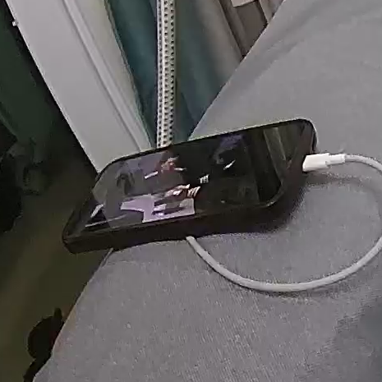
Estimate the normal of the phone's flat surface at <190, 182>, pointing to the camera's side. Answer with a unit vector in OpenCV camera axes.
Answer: (-0.44, -0.74, -0.51)
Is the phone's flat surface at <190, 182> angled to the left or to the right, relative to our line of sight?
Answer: left
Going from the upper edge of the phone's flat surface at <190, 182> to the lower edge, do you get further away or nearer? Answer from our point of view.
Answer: nearer
